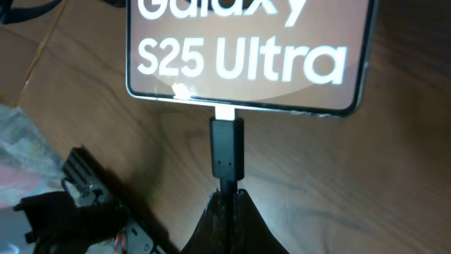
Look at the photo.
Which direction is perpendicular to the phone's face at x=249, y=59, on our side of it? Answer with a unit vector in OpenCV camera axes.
[-0.30, 0.16, -0.94]
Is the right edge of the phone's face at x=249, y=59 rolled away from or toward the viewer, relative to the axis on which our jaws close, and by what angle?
toward the viewer by 18°
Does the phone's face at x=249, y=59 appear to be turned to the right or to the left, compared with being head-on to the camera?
to the left
